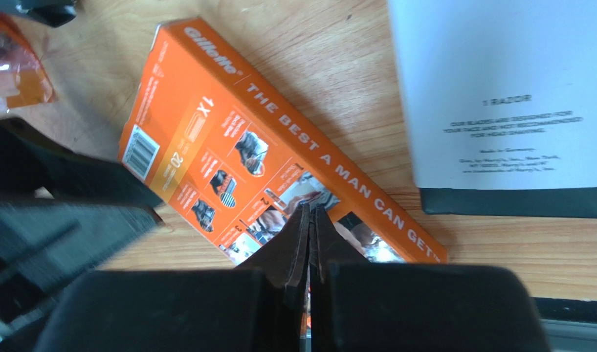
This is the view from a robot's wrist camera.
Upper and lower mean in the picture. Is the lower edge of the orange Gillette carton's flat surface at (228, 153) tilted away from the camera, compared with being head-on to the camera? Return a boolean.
True

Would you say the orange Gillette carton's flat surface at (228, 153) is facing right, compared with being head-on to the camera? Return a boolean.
False

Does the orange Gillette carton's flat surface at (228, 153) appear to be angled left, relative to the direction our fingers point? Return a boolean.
True

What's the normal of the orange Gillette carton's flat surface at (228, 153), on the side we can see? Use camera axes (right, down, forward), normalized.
(-0.41, 0.50, -0.76)

